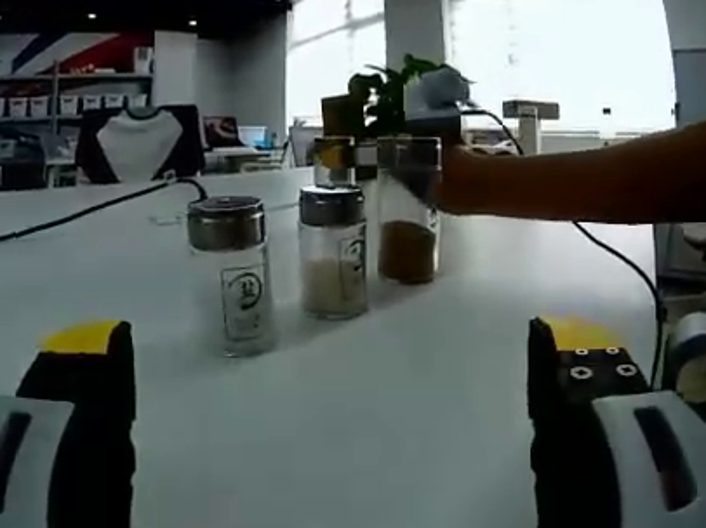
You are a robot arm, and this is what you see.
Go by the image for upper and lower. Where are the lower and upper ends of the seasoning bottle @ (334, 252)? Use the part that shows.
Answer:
(338, 319) and (329, 185)
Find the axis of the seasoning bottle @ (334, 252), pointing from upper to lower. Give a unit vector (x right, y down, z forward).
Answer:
[0.06, 0.95, 0.31]
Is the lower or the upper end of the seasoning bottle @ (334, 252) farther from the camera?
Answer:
Lower
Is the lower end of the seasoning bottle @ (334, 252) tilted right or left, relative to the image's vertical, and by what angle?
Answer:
4 degrees right
